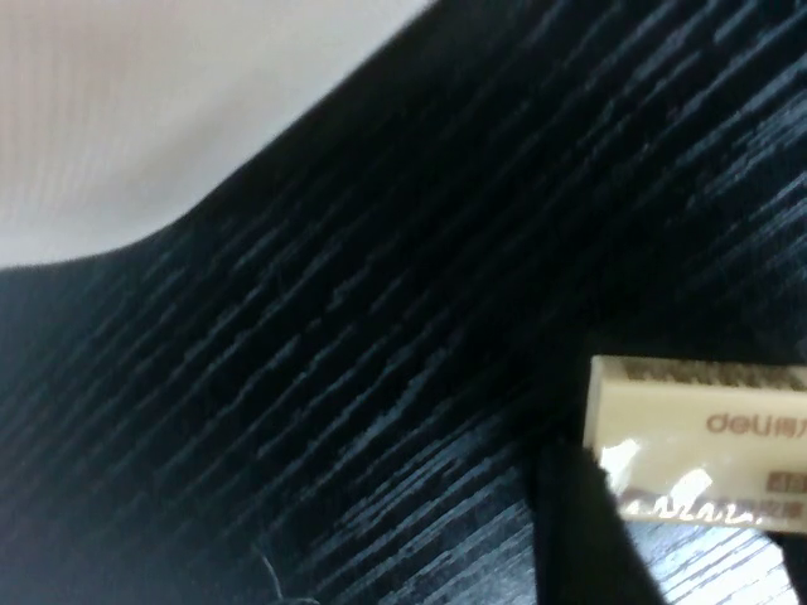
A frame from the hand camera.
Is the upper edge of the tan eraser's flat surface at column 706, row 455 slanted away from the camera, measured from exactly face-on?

no

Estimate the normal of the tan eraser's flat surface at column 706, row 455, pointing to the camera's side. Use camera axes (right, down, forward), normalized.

[-0.09, 0.20, -0.97]

